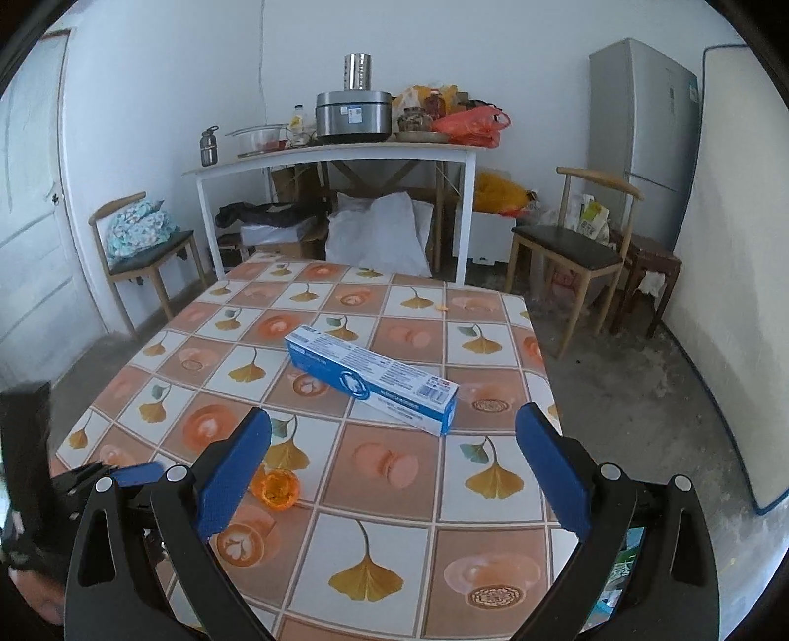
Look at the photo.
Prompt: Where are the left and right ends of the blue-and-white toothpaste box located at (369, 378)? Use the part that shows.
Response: (286, 336) and (455, 416)

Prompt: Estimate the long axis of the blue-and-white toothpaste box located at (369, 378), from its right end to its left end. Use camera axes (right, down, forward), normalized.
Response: x=-0.85, y=-0.30, z=0.44

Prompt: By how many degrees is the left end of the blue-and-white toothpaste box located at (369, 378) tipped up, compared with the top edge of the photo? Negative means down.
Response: 25

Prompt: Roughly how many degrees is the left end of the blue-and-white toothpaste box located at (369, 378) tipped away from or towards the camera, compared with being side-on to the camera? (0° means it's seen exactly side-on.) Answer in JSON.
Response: {"direction": "away", "degrees": 29}

